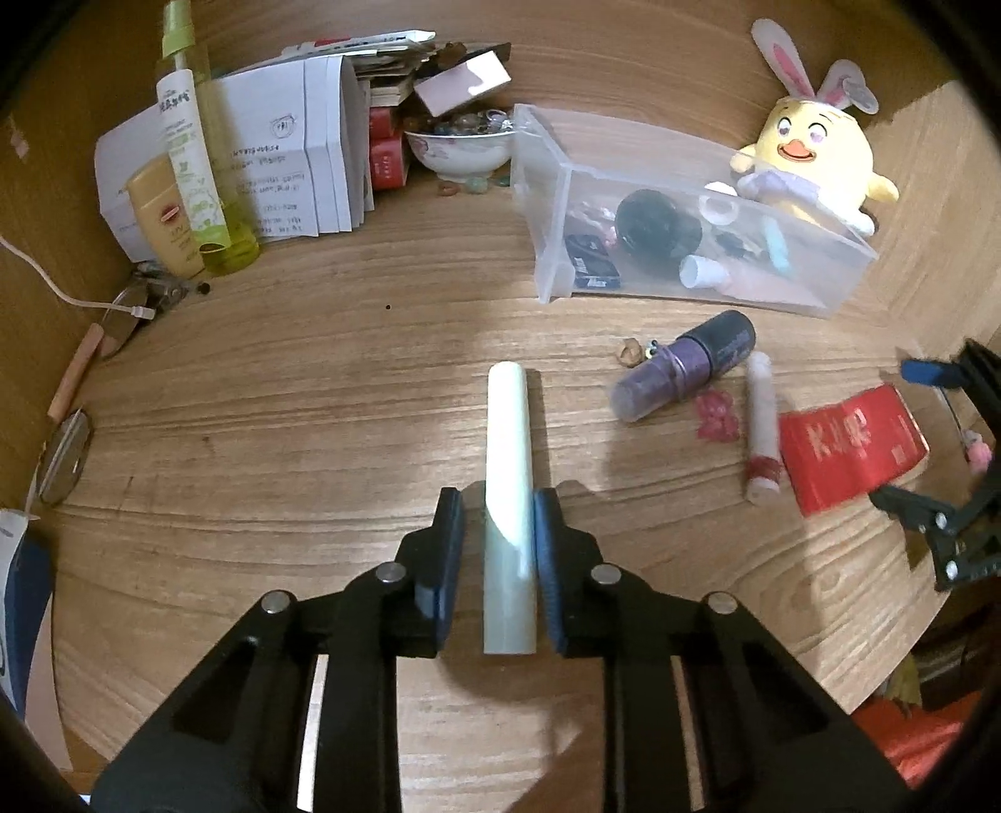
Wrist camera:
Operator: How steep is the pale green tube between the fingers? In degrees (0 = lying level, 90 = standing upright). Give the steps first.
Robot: Ends: lower (509,655); upper (510,361)
Axis, upper to lower (right, down, forward): [-0.01, 0.83, -0.56]
Up: [0.04, -0.59, -0.81]
Result: 2°.
